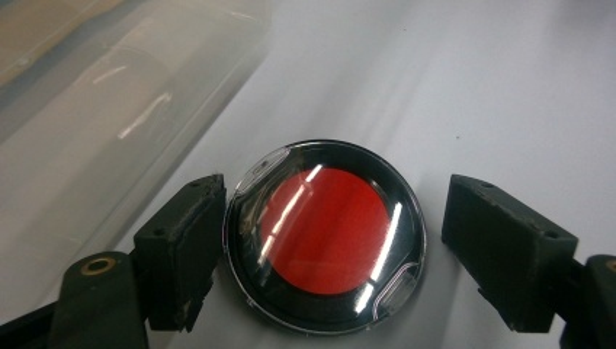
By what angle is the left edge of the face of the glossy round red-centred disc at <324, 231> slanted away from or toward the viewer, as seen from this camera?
4 degrees toward the viewer
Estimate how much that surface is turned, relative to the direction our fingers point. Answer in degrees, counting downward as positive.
-43
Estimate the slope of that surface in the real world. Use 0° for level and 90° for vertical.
2 degrees
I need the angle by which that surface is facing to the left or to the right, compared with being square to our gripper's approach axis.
1 degree to the right
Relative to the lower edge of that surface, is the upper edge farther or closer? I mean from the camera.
Farther
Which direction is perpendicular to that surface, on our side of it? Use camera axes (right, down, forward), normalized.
[0.01, -0.44, -0.90]
